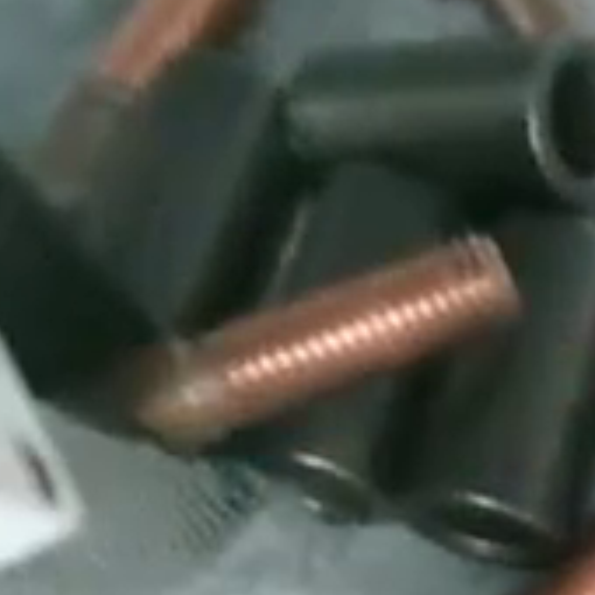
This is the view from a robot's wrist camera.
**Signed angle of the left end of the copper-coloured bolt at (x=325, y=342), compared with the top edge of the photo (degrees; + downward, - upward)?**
21

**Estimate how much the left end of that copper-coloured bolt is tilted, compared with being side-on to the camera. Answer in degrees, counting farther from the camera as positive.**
5

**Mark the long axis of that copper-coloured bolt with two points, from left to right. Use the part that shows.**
(x=130, y=416) and (x=509, y=272)

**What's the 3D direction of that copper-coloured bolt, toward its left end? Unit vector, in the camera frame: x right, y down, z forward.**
(-0.91, 0.40, 0.09)

